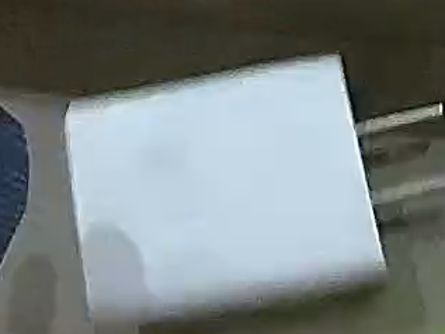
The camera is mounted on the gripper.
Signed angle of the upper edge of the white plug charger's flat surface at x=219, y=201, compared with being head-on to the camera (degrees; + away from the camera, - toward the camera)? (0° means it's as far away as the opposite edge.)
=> 7
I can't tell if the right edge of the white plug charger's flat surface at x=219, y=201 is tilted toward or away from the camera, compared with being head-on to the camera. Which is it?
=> Toward
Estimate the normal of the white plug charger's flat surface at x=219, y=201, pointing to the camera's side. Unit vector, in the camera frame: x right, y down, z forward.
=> x=-0.22, y=-0.16, z=-0.96
